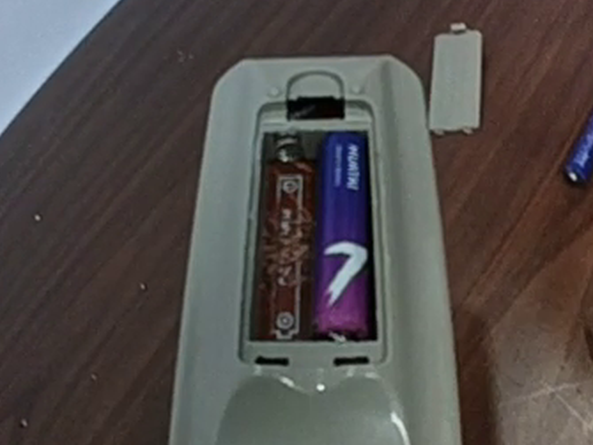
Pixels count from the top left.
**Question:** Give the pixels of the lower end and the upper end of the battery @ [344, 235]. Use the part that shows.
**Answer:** [345, 339] and [342, 132]

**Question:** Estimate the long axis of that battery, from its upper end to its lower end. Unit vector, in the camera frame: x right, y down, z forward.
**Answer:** [-0.03, 0.86, -0.52]

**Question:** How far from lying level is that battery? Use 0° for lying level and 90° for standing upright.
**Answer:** 2 degrees

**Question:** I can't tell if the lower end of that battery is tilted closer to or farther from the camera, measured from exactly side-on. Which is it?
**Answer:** closer to the camera

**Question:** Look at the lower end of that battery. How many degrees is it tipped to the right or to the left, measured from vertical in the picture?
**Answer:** to the right by 1 degree

